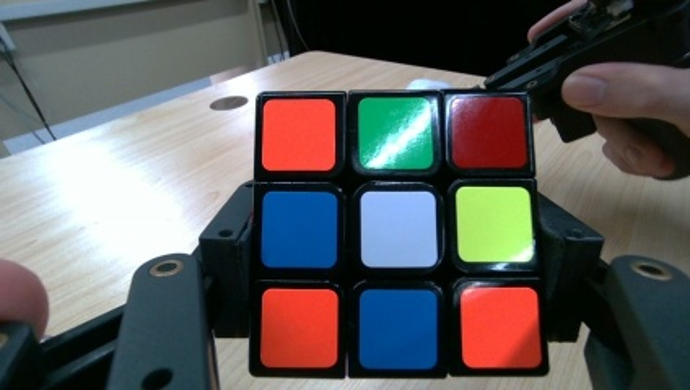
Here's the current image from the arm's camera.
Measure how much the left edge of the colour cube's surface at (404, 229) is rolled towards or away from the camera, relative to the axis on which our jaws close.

away by 2°

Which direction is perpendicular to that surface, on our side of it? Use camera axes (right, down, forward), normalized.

[-0.03, -0.08, -1.00]

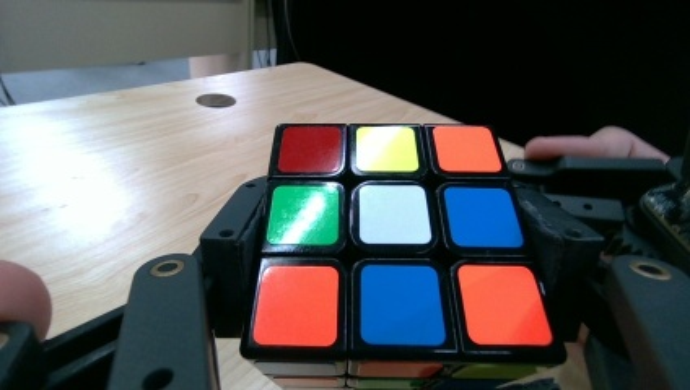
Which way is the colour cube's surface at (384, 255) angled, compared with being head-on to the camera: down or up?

up

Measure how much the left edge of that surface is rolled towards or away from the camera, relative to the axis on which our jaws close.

away by 2°

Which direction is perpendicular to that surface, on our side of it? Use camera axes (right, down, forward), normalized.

[-0.04, -0.59, -0.81]

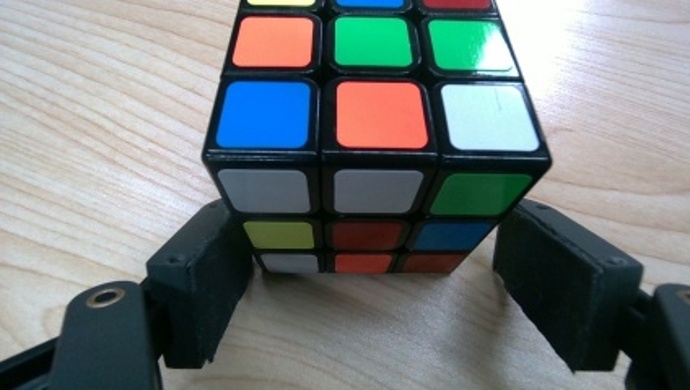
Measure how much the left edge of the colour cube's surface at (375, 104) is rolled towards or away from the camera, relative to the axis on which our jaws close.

0°

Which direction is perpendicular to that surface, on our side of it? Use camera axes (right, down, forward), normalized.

[0.02, -0.45, -0.89]

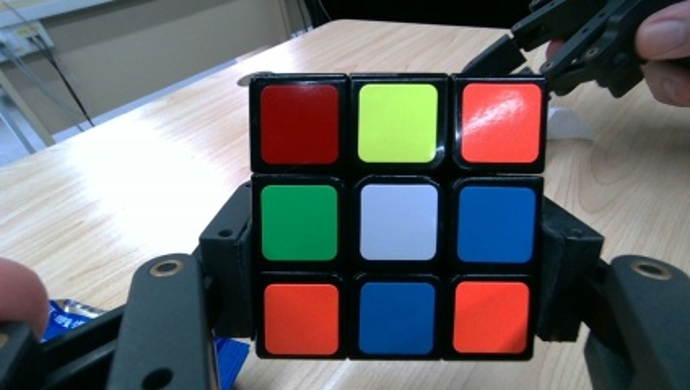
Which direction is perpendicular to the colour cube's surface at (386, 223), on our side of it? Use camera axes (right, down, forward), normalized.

[-0.03, 0.06, -1.00]

